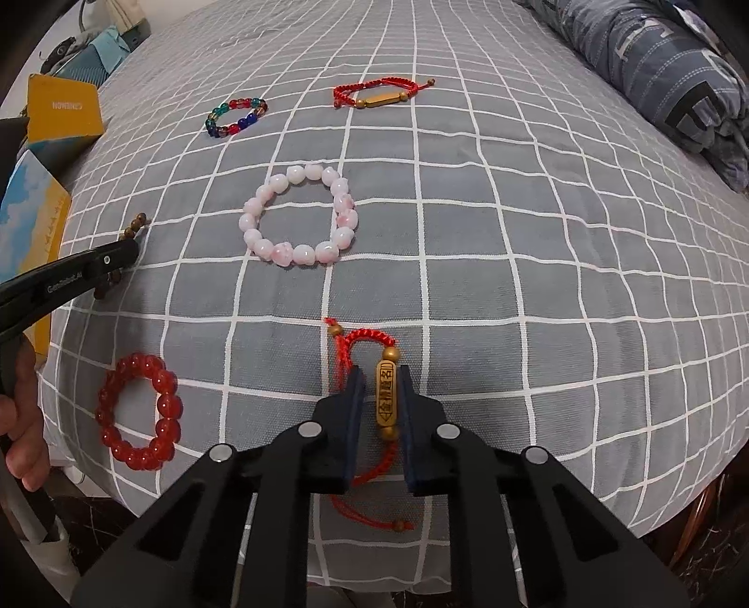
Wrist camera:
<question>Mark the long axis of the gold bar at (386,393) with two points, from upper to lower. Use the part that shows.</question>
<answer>(385,359) and (386,426)</answer>
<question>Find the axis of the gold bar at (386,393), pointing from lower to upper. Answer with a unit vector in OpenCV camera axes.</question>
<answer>[-0.01, -0.94, 0.35]</answer>
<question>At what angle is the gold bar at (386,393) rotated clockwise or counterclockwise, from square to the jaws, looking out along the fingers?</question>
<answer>CCW by 1 degree</answer>
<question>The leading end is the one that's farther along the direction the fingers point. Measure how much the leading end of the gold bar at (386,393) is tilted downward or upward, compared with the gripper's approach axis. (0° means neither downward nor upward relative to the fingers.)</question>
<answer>Up by 55 degrees</answer>
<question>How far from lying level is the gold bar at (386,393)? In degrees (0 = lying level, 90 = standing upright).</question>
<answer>1 degree</answer>
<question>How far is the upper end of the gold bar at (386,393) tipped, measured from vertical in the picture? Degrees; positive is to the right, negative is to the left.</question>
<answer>-1</answer>
